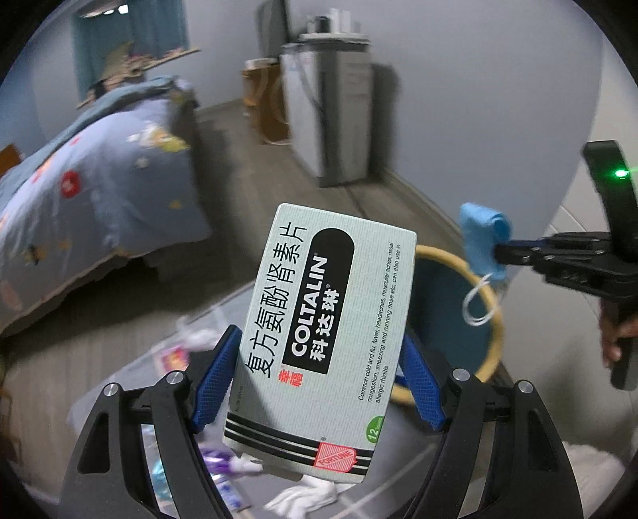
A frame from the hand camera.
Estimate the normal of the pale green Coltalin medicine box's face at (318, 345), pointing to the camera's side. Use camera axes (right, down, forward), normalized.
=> x=-0.04, y=-0.34, z=-0.94
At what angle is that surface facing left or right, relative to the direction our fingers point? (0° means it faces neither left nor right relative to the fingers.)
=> 4 degrees left
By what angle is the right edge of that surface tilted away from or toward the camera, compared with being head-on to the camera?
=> 2 degrees toward the camera
